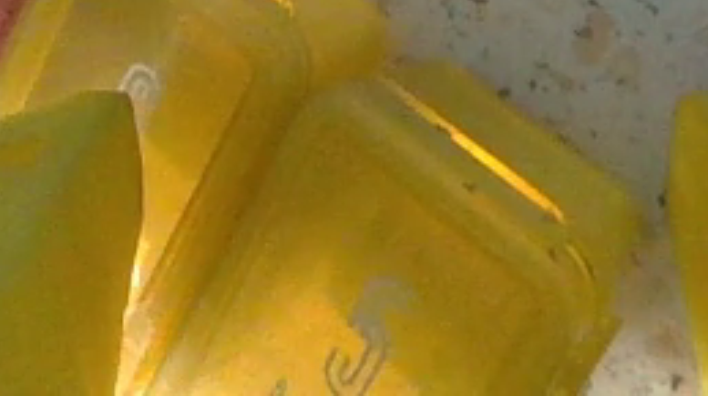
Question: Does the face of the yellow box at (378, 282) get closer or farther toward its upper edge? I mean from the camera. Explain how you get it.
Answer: Normal (right, down, forward): (-0.51, 0.28, -0.82)
Result: Closer.

